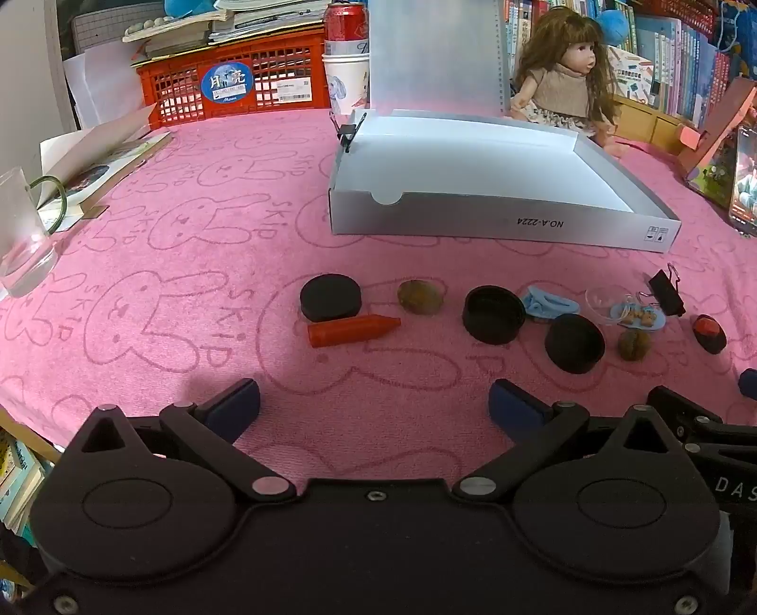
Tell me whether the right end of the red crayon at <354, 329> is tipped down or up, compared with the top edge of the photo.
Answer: Up.
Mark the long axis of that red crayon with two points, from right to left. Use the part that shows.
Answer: <401, 321> and <307, 337>
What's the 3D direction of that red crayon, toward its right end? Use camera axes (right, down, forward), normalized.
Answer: [0.96, -0.16, 0.21]
